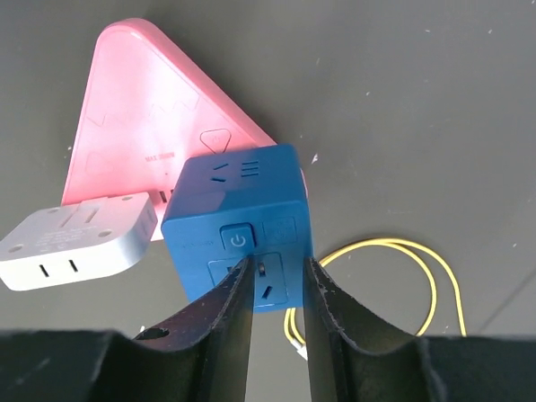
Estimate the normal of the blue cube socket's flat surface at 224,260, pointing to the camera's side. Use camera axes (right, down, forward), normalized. [0.02, 0.46, -0.89]
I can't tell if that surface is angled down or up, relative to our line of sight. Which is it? Down
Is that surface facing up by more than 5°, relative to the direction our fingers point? Yep
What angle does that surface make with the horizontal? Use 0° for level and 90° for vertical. 9°
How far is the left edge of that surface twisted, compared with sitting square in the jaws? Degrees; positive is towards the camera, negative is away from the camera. 3
